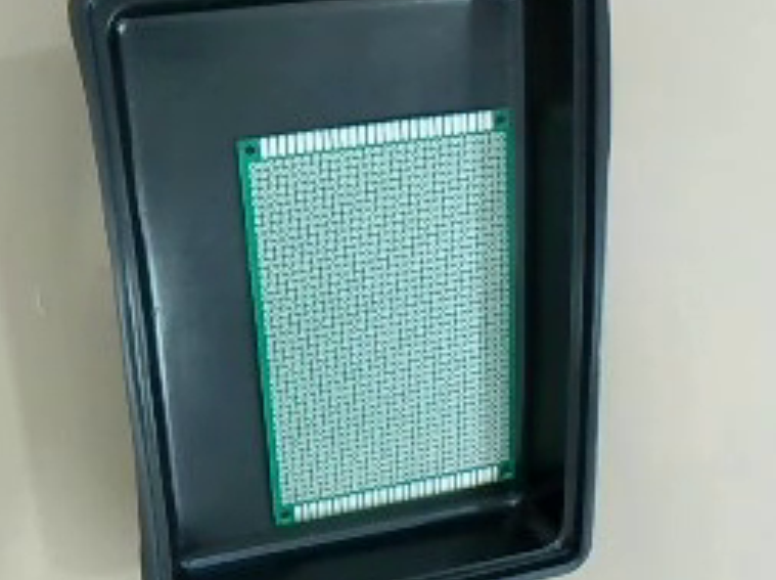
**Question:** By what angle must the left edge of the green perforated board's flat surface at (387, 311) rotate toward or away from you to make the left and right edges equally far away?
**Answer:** turn it away from me by 20°

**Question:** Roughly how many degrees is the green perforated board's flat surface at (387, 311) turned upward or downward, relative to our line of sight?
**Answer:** downward by 20°

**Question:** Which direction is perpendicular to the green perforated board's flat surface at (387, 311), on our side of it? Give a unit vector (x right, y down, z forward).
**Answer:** x=0.33, y=0.31, z=-0.89

